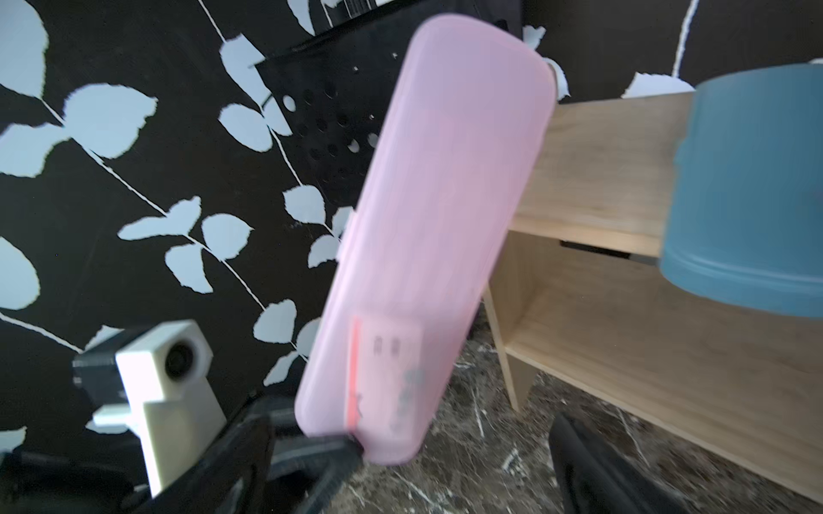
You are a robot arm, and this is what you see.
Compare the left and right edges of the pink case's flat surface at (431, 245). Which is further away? the right edge
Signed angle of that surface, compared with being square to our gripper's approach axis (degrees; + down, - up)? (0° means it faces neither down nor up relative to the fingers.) -10
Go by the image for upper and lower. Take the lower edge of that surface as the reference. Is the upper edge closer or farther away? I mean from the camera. closer
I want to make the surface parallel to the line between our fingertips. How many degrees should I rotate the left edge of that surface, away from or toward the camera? turn it away from the camera by 6 degrees
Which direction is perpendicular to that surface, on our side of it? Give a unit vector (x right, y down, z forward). (0.11, 0.27, -0.96)
